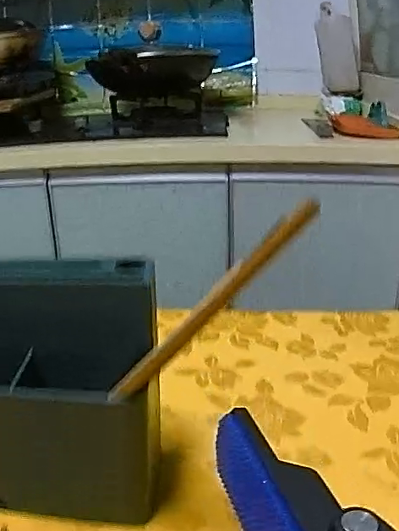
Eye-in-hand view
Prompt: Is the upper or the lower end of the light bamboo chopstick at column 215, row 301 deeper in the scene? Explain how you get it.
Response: Ends: lower column 111, row 401; upper column 313, row 198
Axis, upper to lower (right, down, forward): [-0.53, 0.60, 0.60]
Result: lower

